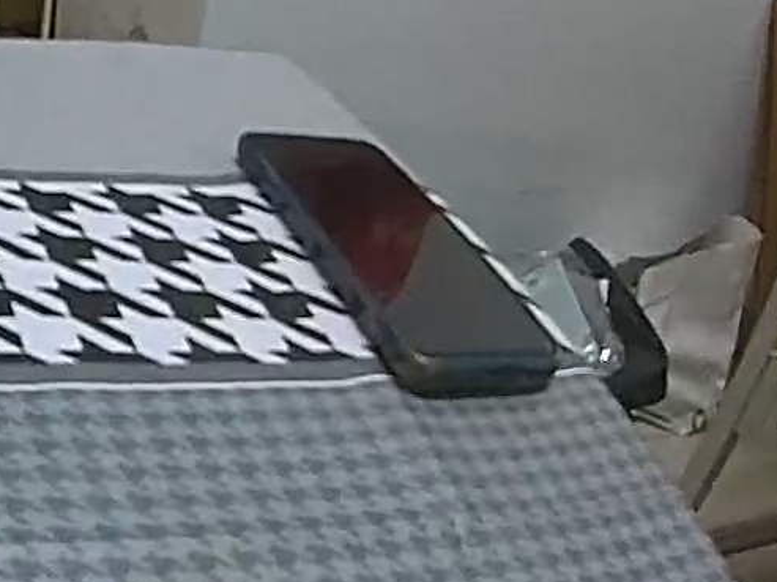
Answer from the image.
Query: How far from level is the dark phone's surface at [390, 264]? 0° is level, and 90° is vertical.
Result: 1 deg
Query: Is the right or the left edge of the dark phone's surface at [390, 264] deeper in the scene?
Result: Right
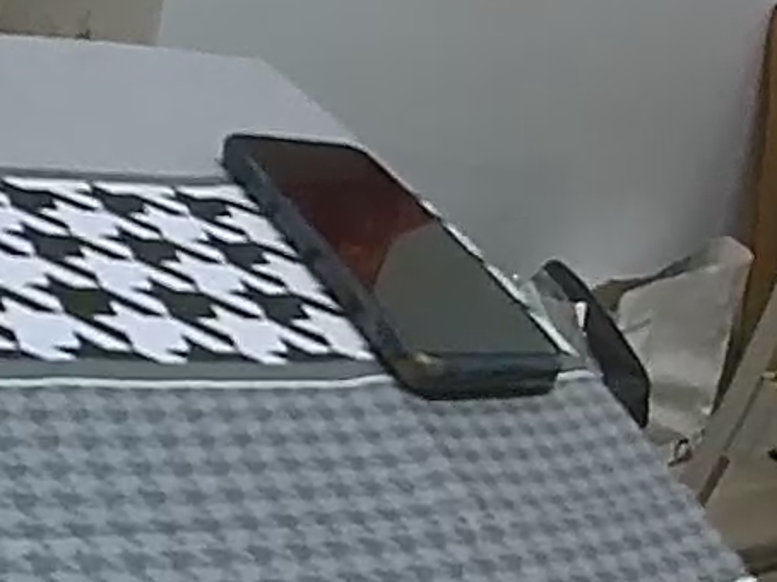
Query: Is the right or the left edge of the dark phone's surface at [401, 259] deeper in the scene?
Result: Right
